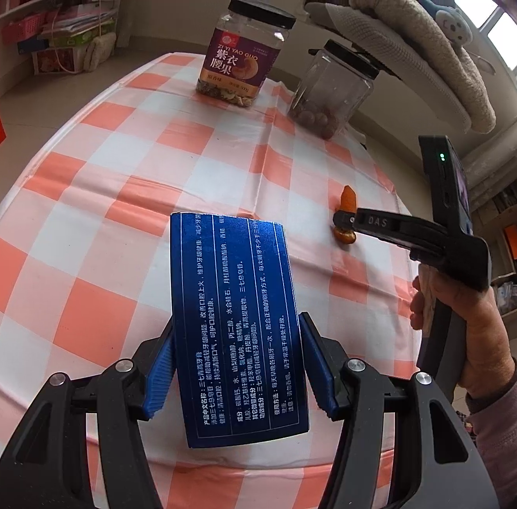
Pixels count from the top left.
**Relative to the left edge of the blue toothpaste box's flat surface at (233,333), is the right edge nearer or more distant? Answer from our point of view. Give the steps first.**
Normal (right, down, forward): x=0.28, y=-0.32, z=-0.91
Result: more distant

